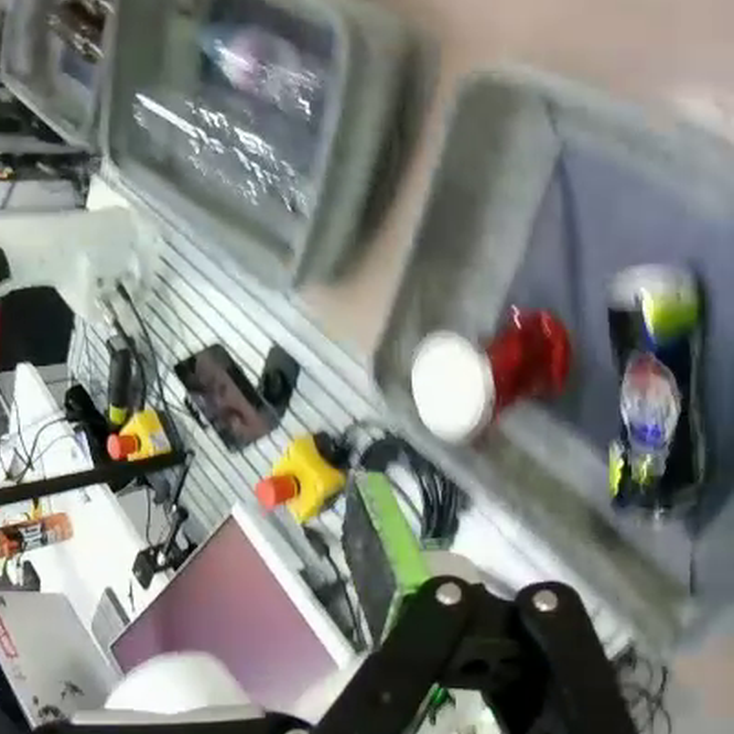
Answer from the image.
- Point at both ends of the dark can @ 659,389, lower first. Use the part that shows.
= 657,515 and 650,264
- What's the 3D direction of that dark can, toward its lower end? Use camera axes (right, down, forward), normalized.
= x=0.11, y=0.99, z=0.12
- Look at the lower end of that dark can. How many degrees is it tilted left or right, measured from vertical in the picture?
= Right by 2°
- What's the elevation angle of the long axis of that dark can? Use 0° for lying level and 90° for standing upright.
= 2°
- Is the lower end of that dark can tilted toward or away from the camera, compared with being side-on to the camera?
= Away
